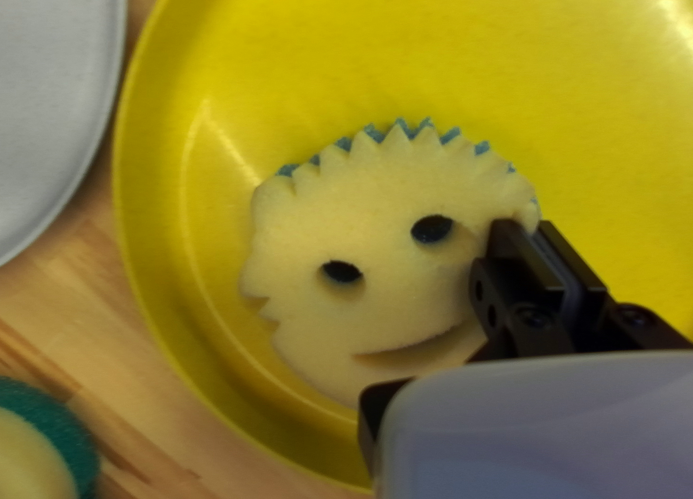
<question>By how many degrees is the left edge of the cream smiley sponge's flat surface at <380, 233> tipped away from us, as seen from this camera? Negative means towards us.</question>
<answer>0</answer>
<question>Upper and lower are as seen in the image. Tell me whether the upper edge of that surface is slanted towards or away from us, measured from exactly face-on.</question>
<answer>towards us</answer>
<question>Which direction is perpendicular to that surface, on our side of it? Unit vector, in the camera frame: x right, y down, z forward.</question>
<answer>x=-0.07, y=0.38, z=-0.92</answer>
